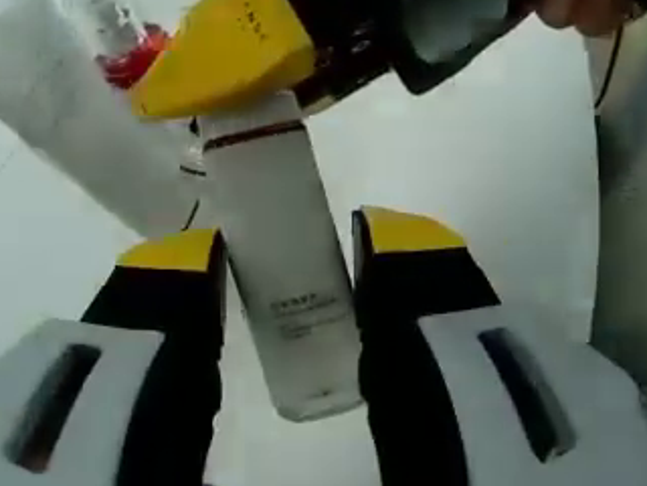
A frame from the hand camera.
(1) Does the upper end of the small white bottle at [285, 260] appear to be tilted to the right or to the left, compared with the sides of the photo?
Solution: Left
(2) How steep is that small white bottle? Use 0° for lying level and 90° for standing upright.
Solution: 39°
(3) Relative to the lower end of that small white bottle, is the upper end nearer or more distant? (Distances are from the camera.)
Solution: Nearer
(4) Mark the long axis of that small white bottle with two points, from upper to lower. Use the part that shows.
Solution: [248, 100] and [327, 415]
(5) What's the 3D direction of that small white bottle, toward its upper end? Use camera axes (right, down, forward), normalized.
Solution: [-0.22, -0.95, -0.22]
